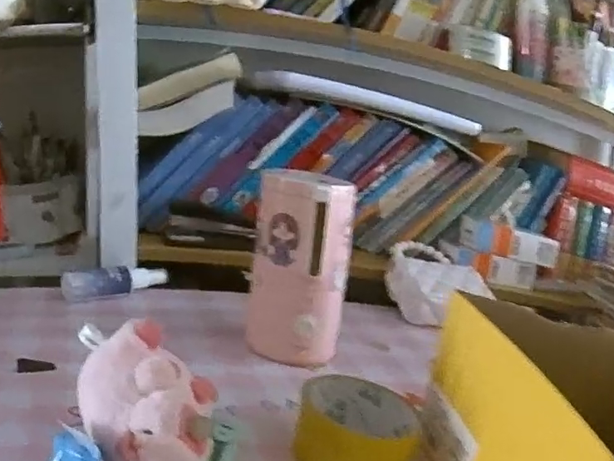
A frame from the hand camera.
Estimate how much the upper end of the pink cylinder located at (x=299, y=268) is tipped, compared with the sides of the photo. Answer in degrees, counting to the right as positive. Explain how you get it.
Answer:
Ends: upper (x=311, y=173); lower (x=284, y=363)
Result: 8
